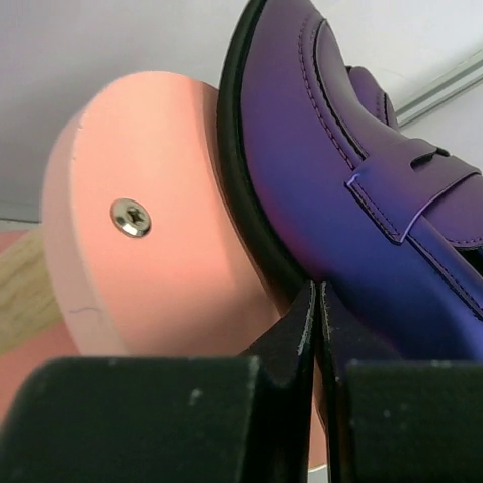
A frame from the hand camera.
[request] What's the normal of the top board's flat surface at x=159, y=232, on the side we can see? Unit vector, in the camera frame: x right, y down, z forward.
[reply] x=0.59, y=-0.41, z=-0.69
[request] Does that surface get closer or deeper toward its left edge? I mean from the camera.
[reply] Closer
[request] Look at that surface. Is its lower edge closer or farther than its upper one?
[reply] Closer
